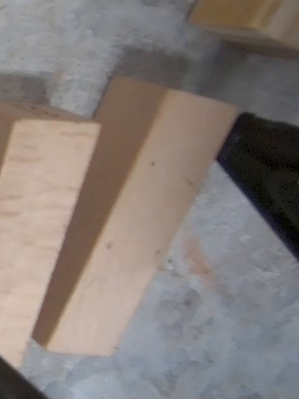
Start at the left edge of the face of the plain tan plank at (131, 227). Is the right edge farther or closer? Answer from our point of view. Farther.
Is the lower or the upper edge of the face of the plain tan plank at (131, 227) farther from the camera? The lower edge.
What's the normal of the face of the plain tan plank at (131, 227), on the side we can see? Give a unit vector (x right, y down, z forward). (0.75, 0.42, -0.52)
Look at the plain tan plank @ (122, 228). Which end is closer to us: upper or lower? The upper end.
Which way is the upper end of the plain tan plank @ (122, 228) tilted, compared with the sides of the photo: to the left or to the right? To the right.
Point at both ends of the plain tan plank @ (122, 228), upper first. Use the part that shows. (183, 90) and (63, 359)
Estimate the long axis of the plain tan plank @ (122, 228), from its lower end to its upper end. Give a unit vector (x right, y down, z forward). (0.37, -0.91, -0.17)
